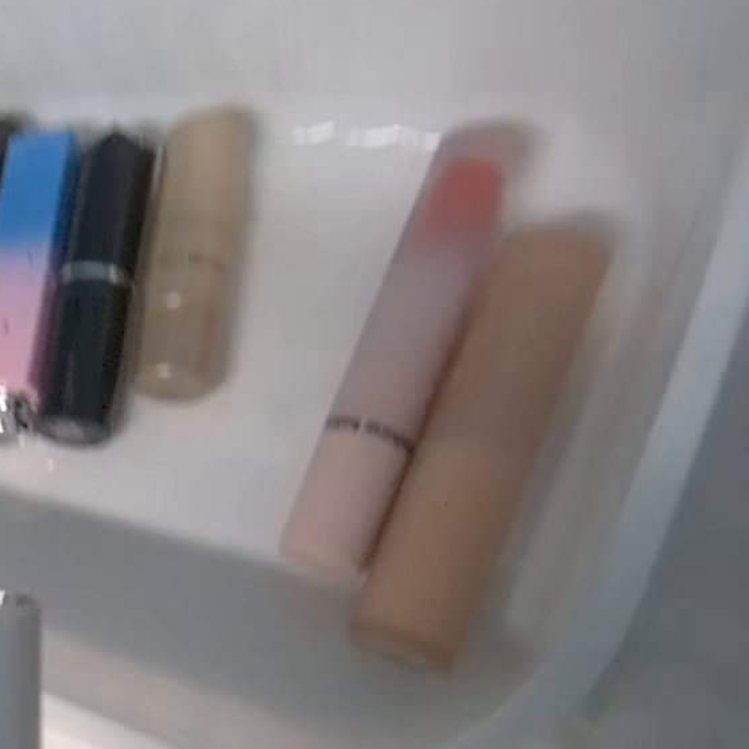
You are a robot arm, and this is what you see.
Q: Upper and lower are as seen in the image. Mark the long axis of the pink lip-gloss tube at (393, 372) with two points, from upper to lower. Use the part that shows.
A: (484, 138) and (314, 574)
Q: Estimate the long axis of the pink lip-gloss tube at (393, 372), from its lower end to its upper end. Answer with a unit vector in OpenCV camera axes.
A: [0.30, -0.89, 0.33]
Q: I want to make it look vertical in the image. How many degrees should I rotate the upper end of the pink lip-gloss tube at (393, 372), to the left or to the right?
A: Turn it left by 21°.
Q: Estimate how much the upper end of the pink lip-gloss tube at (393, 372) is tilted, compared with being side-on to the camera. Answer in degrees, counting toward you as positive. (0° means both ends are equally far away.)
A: -20
